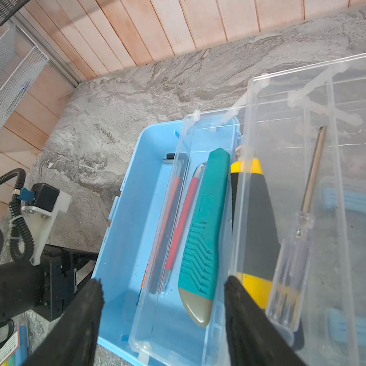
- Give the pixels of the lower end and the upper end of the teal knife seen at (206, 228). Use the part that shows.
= (189, 322) and (221, 148)
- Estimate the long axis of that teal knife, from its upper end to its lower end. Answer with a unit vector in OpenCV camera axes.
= x=-0.24, y=0.88, z=-0.40
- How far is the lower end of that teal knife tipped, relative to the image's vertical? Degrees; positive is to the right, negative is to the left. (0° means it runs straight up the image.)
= -10
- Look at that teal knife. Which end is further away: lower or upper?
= Upper
